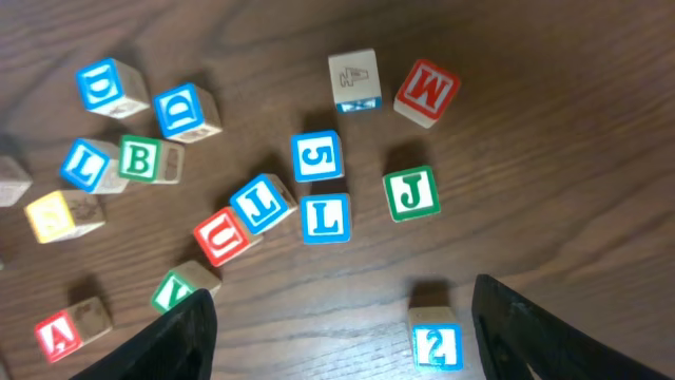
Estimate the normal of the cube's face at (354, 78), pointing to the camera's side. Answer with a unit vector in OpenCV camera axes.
[-0.13, 0.05, -0.99]

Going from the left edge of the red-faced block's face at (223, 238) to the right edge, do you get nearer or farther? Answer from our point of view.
Nearer

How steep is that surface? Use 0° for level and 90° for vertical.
1 degree

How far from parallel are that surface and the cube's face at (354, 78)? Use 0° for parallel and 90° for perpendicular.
2 degrees

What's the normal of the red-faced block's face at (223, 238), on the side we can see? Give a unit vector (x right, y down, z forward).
[-0.11, 0.03, -0.99]

